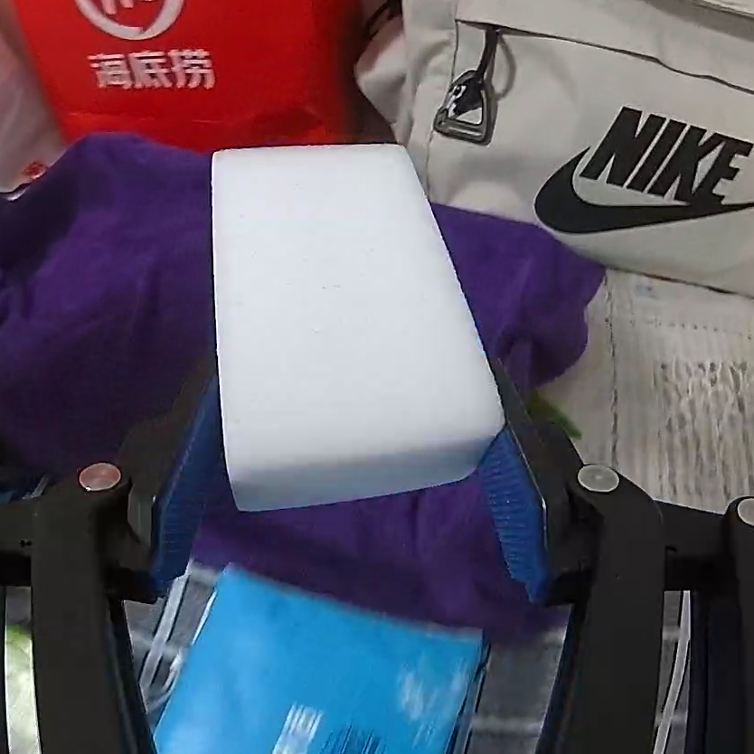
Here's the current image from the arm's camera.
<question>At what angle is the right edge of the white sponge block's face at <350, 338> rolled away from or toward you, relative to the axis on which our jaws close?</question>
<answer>4 degrees toward me.</answer>
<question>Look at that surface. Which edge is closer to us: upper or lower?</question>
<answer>The lower edge.</answer>
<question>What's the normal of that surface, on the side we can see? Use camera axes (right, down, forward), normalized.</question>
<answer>[-0.03, -0.43, -0.90]</answer>
